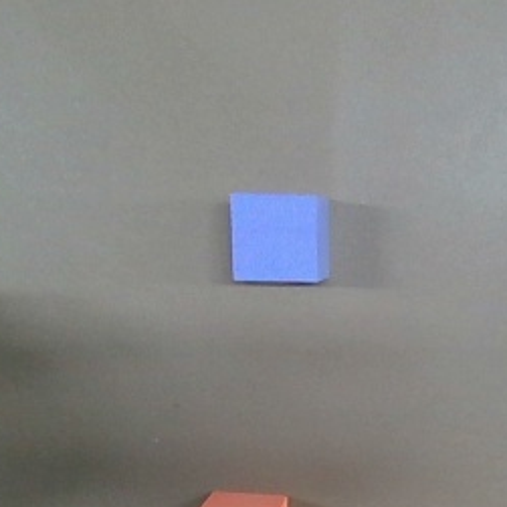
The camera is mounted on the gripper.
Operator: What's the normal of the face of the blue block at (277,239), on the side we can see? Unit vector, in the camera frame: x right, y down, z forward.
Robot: x=-0.21, y=0.05, z=-0.98
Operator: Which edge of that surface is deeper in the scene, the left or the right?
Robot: Left.
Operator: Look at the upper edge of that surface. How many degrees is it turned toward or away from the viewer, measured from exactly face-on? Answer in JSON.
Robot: {"direction": "toward", "degrees": 2}
